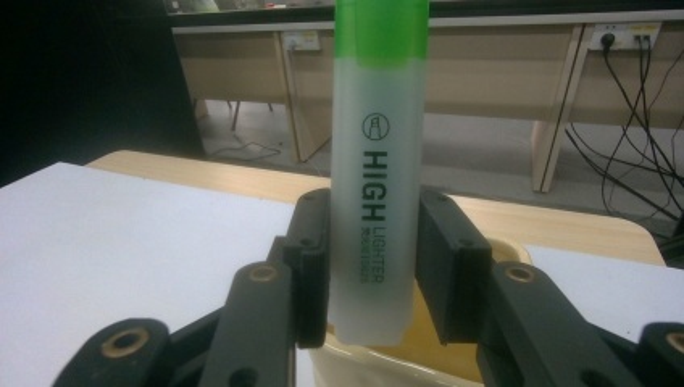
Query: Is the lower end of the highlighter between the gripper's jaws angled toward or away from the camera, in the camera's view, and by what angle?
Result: Away from the camera by 11 degrees.
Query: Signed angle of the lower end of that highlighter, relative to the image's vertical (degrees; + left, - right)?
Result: 3
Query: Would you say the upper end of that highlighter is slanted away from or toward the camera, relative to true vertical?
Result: Away from the camera.
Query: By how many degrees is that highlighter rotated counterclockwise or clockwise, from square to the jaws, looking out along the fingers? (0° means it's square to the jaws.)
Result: Clockwise by 1 degree.
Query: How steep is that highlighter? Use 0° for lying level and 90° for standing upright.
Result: 69 degrees.
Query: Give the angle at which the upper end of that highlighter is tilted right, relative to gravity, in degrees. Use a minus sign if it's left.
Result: 4
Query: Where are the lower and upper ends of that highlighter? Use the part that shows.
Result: x=367, y=345 and x=386, y=0
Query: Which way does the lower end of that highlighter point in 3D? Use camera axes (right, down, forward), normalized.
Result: [-0.03, 0.98, 0.21]
